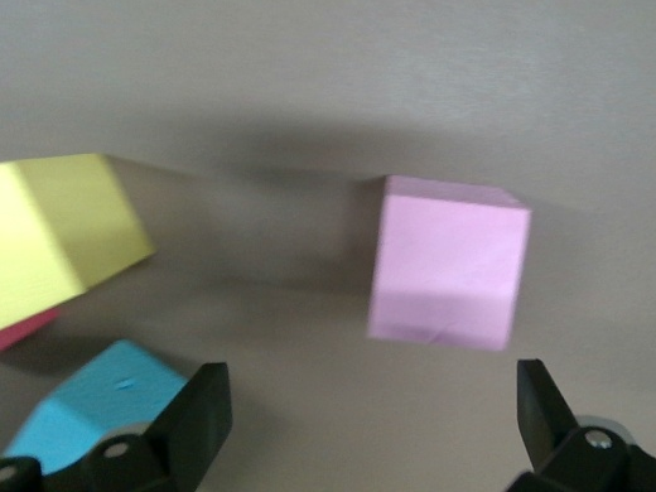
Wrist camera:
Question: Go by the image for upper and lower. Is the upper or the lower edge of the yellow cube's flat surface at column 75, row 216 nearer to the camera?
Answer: lower

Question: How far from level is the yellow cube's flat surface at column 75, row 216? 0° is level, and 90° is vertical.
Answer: 88°

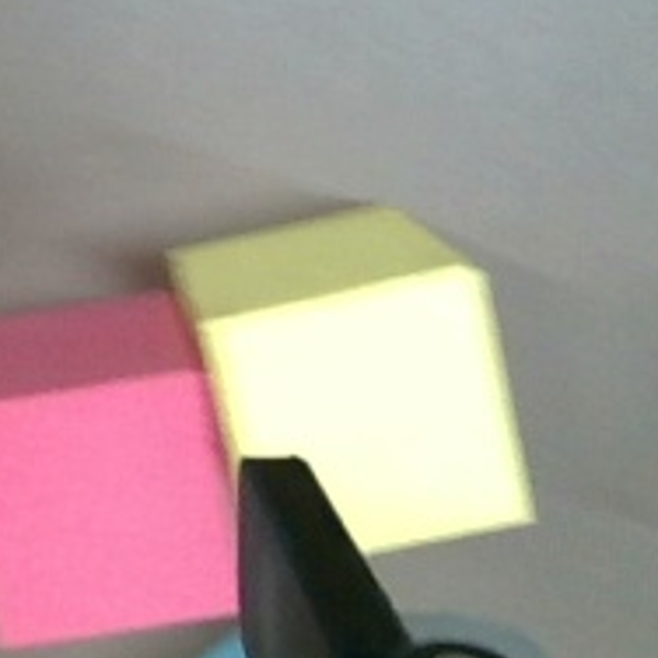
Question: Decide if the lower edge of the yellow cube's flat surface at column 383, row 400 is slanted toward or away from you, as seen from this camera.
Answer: away

